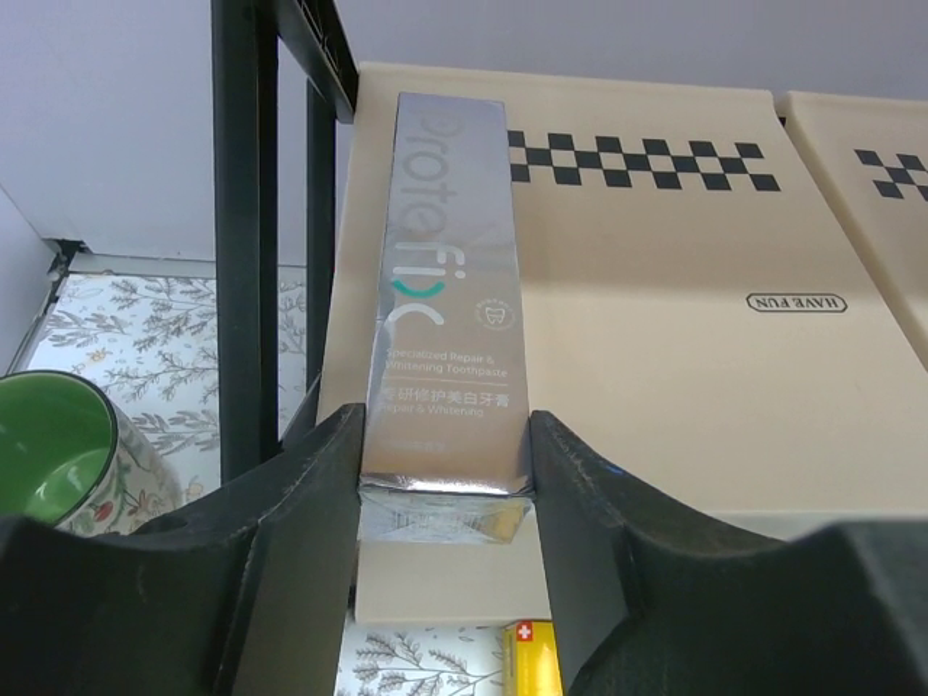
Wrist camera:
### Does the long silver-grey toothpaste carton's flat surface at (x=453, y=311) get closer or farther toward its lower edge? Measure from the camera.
closer

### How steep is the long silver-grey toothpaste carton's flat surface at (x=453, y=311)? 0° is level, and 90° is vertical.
2 degrees

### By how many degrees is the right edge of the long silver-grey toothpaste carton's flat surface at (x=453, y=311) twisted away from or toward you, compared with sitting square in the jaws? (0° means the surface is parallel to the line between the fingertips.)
away from me by 6 degrees

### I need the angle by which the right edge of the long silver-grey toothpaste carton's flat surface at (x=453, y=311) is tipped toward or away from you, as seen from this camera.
away from me by 7 degrees

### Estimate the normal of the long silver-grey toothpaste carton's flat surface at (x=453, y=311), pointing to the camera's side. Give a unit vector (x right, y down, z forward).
(0.11, -0.59, -0.80)

